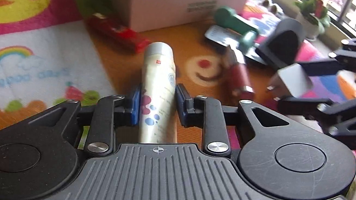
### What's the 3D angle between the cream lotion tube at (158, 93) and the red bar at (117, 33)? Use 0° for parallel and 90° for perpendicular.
54°

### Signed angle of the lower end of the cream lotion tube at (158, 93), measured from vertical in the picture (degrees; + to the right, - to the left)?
-1

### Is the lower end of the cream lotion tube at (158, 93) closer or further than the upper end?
Closer

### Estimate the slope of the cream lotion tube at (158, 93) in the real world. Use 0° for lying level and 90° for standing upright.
5°

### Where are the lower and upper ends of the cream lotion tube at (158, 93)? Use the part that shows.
(158, 143) and (159, 42)

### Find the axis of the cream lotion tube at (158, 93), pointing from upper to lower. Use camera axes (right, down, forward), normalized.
x=0.05, y=0.85, z=-0.52

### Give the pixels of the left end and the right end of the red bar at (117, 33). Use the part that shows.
(88, 16) and (146, 49)

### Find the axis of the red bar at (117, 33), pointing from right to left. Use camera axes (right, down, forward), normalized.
x=-0.84, y=-0.50, z=0.22

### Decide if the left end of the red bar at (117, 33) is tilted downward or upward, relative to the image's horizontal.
Upward

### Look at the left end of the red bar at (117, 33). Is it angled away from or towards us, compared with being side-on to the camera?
Away from us

